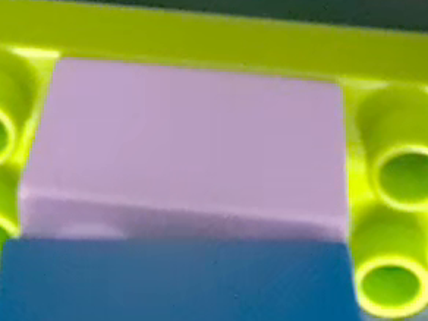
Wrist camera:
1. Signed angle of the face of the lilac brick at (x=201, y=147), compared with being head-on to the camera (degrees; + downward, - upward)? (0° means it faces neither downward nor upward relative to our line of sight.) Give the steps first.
Normal (right, down, forward): (0.06, -0.73, -0.68)
Result: -47
